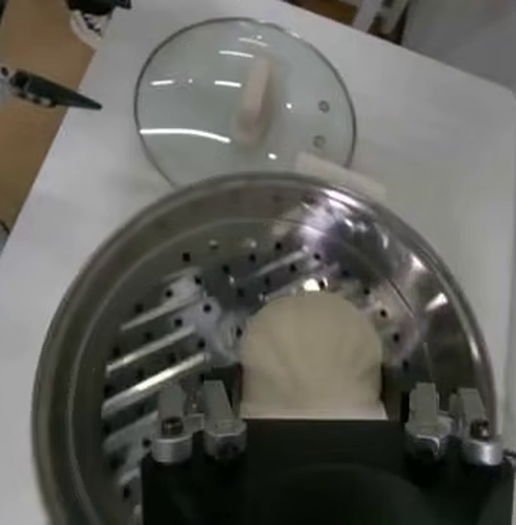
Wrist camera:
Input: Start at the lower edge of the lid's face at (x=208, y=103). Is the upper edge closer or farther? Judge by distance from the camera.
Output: Farther
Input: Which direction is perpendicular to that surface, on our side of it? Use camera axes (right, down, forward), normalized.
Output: x=0.12, y=-0.31, z=-0.94
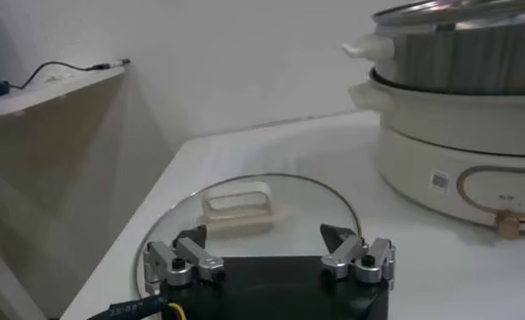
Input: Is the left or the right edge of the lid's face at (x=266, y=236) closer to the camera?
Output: The right edge
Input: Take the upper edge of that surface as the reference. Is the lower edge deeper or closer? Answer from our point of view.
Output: Closer
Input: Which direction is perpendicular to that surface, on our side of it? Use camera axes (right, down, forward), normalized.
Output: x=-0.17, y=-0.87, z=-0.47
